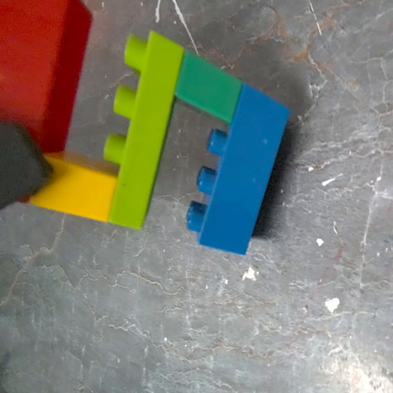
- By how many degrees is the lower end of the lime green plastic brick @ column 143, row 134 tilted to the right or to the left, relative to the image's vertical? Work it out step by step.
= Ends: lower column 126, row 226; upper column 161, row 35
Result: 10° to the left
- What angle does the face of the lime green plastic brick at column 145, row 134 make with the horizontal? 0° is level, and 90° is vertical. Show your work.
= Normal (right, down, forward): [-0.04, 0.16, -0.99]
Up: [-0.83, -0.18, -0.53]
Result: 58°
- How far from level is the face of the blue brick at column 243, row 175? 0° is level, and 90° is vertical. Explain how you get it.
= Normal (right, down, forward): [0.01, 0.20, -0.98]
Up: [-0.83, -0.18, -0.53]
Result: 62°
